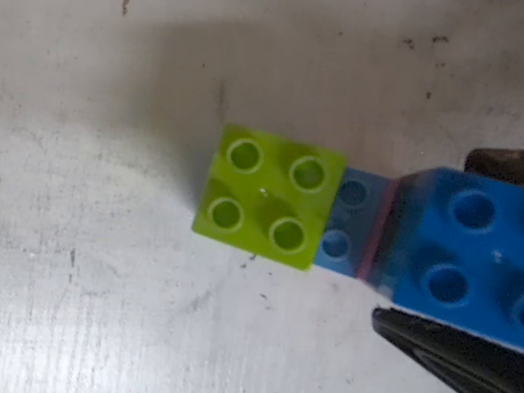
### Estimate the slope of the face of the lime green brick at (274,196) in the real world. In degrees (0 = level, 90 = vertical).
35 degrees

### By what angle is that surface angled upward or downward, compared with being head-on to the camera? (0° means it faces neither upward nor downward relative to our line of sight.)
2 degrees down

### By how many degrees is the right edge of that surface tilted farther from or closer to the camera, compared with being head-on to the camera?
5 degrees farther

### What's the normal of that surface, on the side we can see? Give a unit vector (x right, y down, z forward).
x=0.07, y=0.03, z=-1.00

